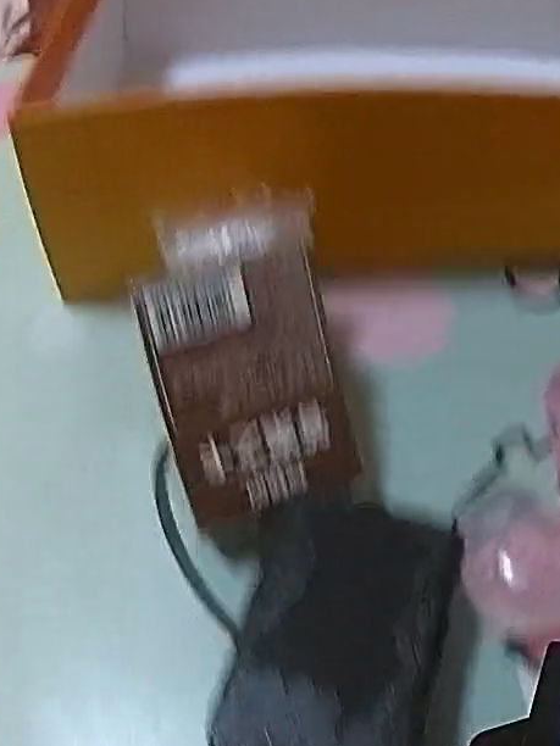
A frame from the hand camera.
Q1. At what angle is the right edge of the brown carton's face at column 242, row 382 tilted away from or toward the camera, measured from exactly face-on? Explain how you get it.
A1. Normal (right, down, forward): x=0.15, y=0.06, z=-0.99
Result: 6° away from the camera

